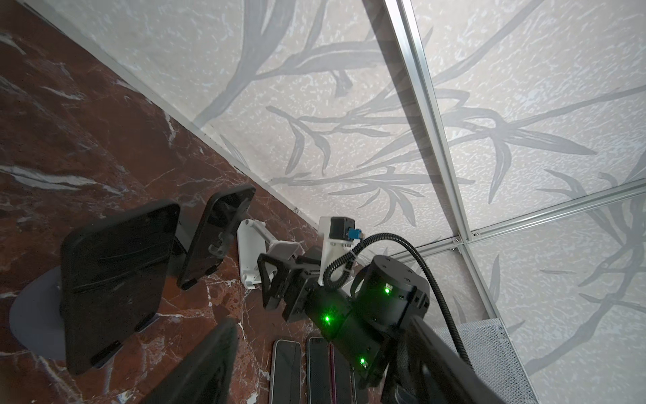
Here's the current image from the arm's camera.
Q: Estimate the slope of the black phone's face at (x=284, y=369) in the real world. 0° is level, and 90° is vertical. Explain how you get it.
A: Normal (right, down, forward): x=0.82, y=-0.35, z=-0.44
Up: x=0.83, y=-0.37, z=-0.42
Result: 2 degrees
